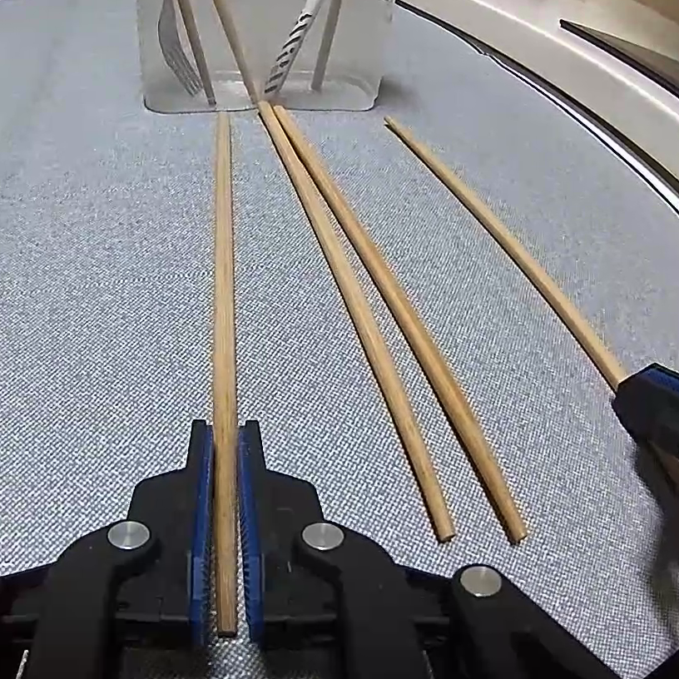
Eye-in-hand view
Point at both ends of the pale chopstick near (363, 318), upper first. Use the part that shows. (261, 102) and (447, 539)
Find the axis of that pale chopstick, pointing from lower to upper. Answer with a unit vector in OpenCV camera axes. (-0.28, -0.75, 0.60)
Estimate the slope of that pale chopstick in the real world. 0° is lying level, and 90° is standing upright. 1°
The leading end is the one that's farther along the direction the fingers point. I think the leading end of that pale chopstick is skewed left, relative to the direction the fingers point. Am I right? yes
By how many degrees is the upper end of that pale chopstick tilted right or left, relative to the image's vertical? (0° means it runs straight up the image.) 23° left
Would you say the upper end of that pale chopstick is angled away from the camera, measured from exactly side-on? yes
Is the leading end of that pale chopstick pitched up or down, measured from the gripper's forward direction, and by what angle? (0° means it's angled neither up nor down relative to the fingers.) 30° up
